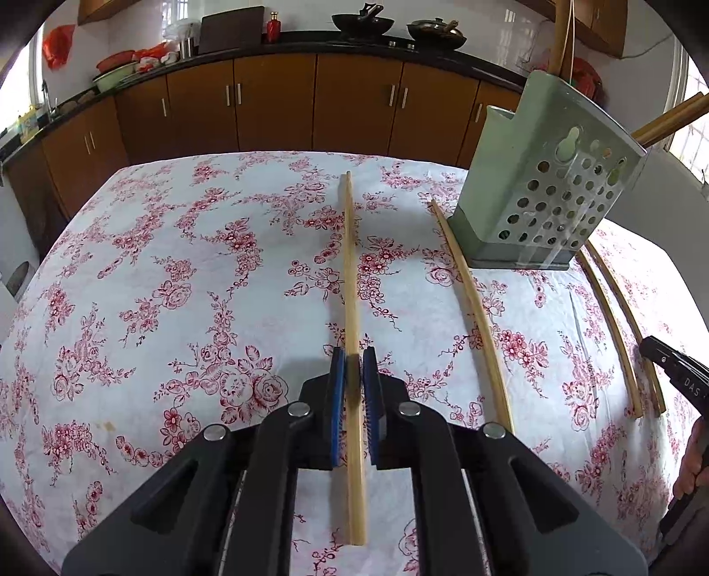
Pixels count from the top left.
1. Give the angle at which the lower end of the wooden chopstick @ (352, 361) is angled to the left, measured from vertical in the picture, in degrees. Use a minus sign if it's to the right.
-2
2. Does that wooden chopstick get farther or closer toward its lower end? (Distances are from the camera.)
closer
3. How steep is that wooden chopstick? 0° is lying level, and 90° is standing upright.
0°
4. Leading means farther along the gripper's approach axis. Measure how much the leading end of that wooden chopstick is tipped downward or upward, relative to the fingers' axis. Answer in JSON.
{"direction": "up", "degrees": 37}
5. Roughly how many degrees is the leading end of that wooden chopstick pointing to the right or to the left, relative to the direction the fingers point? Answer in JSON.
{"direction": "left", "degrees": 2}
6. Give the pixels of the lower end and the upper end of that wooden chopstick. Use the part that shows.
(359, 545) and (347, 171)
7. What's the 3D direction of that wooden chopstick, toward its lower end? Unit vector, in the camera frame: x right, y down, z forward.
x=0.03, y=0.79, z=-0.62
